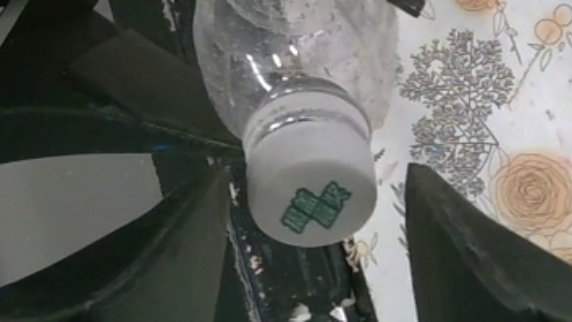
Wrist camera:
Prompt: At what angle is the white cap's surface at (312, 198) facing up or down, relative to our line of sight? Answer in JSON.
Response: {"direction": "down", "degrees": 42}

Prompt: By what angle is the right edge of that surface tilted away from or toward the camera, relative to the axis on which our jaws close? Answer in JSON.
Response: {"direction": "away", "degrees": 4}

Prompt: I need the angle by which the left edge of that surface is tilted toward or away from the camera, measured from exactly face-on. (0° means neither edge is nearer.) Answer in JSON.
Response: {"direction": "toward", "degrees": 4}

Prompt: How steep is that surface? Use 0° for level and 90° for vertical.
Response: 46°

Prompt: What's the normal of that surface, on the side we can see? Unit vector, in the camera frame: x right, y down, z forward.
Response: (0.02, 0.62, -0.79)

